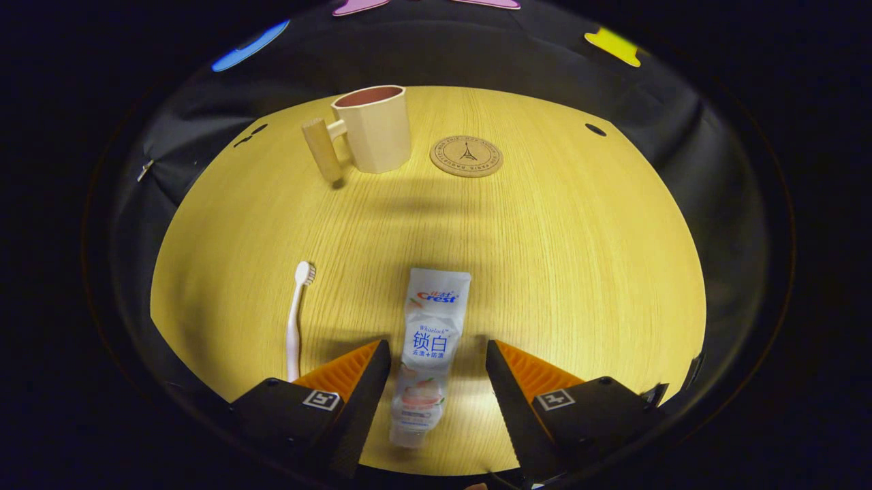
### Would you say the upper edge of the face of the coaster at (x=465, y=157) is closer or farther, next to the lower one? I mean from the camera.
Farther.

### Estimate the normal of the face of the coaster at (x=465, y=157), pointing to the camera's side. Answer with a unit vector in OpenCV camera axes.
x=-0.01, y=-0.44, z=-0.90

